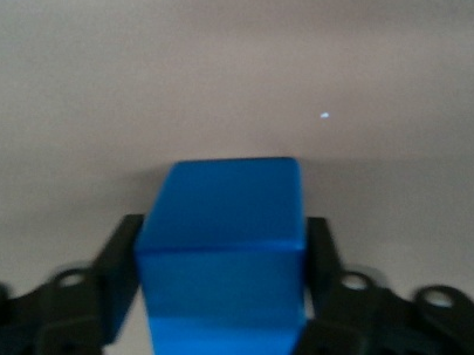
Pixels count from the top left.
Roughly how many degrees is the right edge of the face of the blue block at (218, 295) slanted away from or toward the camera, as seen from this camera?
6 deg toward.
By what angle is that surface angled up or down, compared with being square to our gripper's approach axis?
9 deg down.
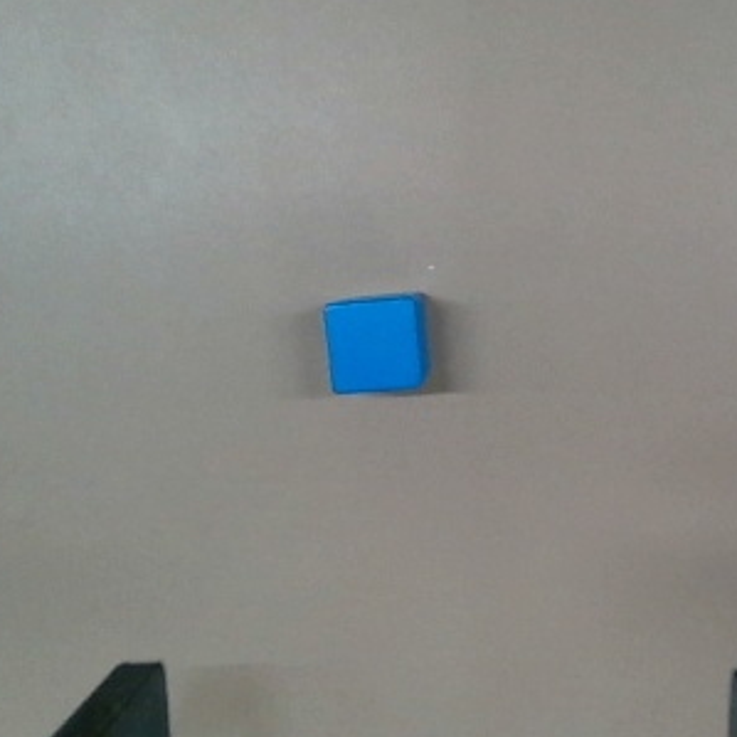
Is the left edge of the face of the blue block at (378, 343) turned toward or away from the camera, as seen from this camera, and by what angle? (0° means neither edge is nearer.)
6 deg away.
